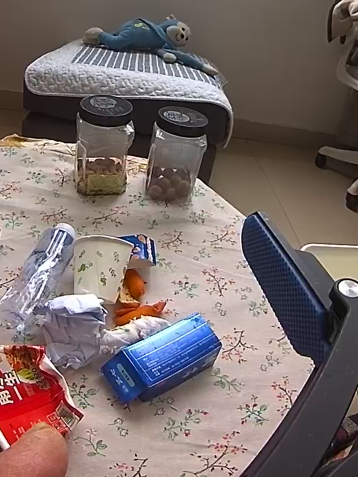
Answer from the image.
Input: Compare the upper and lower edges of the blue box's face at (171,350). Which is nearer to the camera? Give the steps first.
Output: Normal (right, down, forward): x=0.22, y=-0.72, z=-0.65
Result: the lower edge
